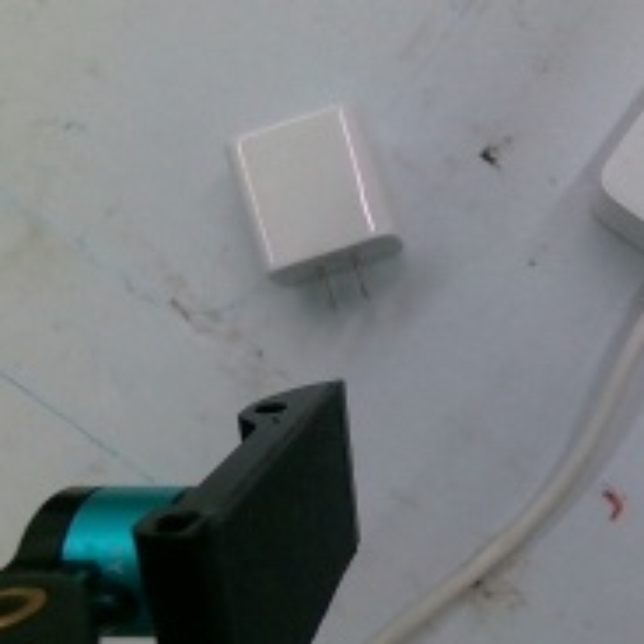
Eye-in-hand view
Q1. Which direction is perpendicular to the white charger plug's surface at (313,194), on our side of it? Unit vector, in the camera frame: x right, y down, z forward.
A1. (-0.28, -0.20, -0.94)

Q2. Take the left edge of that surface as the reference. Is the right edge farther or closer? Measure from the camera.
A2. Closer.

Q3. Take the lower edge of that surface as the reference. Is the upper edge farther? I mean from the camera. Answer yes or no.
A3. Yes.

